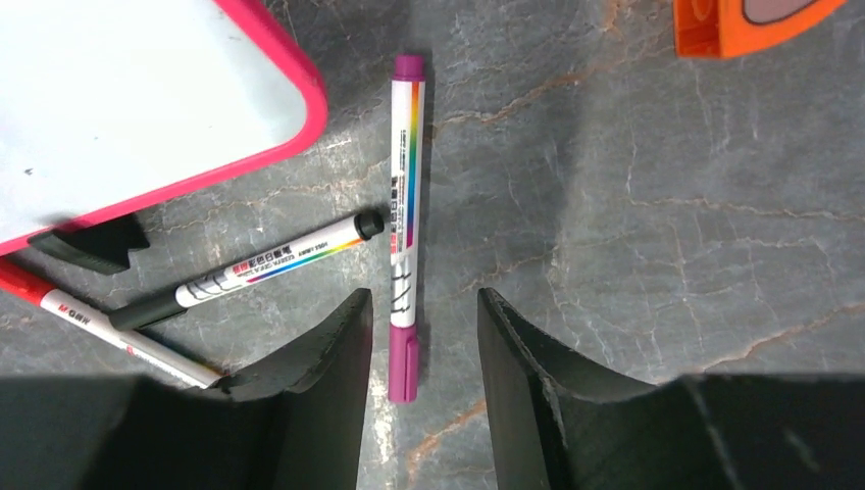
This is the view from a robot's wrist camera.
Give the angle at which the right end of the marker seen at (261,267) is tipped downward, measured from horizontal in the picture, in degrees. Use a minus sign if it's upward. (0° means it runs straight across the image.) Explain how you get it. Ends: right (382,219); left (113,326)
Result: -21
